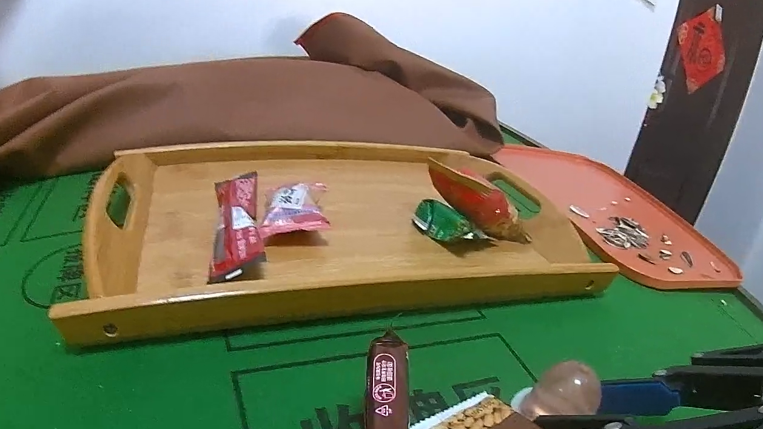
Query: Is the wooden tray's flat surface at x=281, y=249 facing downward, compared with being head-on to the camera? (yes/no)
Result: no
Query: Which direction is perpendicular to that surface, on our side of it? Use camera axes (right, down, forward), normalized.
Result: x=0.17, y=-0.90, z=-0.41
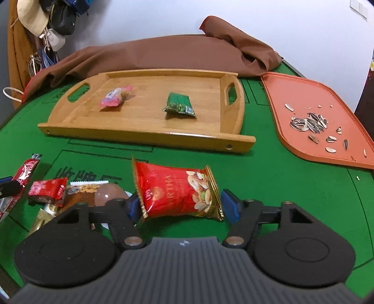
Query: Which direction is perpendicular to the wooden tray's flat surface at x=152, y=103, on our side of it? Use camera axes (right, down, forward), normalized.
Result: x=-0.01, y=-0.71, z=-0.71
